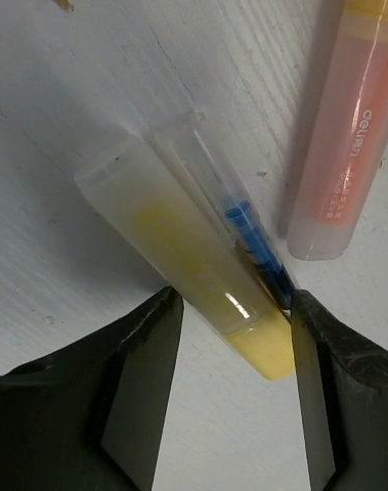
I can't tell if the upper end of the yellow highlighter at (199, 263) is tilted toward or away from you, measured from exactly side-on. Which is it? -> toward me
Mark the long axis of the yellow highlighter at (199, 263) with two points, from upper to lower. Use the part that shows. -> (102, 152) and (294, 369)
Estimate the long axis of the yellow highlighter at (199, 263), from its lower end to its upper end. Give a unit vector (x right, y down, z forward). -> [-0.58, -0.67, -0.46]
